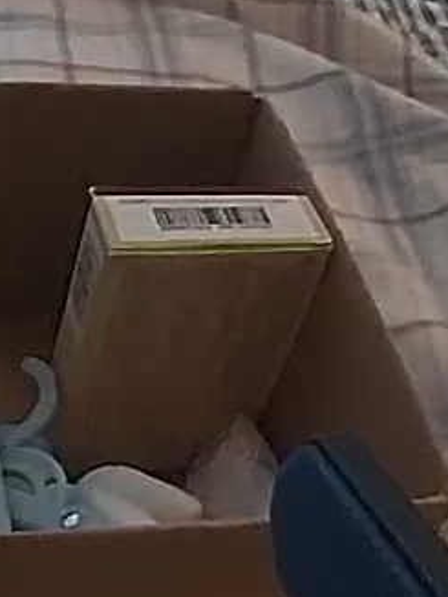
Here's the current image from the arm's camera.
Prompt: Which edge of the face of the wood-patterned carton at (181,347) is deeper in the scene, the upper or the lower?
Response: Lower.

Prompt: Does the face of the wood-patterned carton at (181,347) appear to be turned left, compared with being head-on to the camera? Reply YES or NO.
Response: NO

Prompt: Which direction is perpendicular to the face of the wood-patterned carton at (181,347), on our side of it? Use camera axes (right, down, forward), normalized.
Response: (0.32, 0.65, -0.69)

